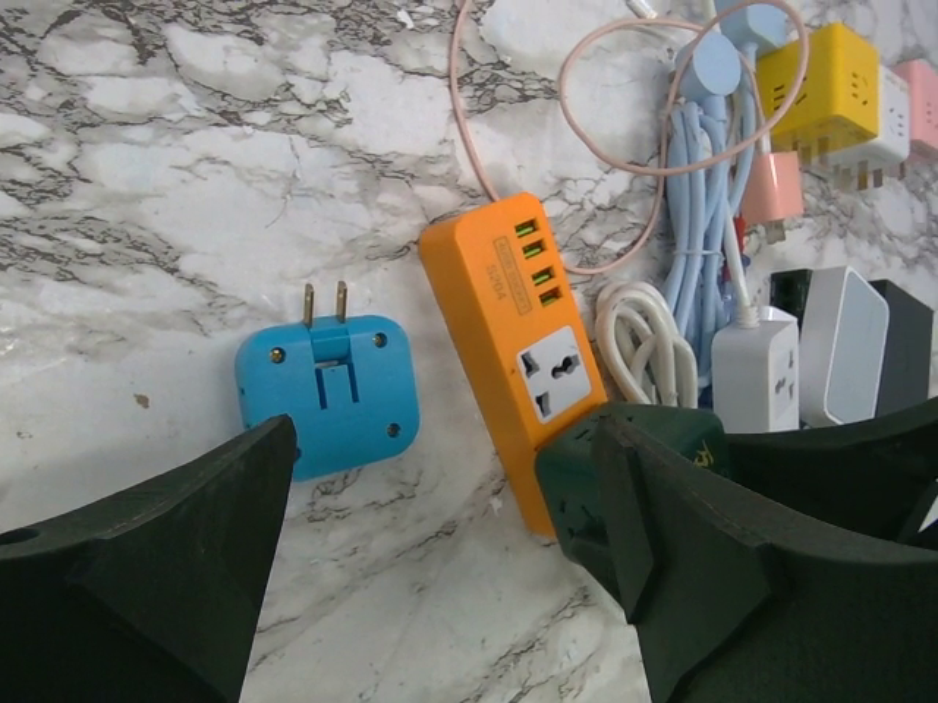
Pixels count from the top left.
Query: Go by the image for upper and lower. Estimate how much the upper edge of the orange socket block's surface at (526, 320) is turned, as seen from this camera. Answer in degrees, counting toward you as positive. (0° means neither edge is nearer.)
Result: -4
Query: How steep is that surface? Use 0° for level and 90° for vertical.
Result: 1 degree
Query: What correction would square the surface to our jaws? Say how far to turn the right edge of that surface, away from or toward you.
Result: Turn it 33 degrees toward me
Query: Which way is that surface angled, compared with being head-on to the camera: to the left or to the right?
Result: To the right
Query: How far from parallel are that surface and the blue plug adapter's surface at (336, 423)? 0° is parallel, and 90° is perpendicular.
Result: 1 degree
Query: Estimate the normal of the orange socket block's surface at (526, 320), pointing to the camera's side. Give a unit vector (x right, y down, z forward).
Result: (0.54, -0.02, -0.84)
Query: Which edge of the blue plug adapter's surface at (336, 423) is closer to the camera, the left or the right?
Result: The left edge
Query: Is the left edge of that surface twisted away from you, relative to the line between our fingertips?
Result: No
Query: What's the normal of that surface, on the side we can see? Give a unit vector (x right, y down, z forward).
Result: (0.53, -0.03, -0.84)
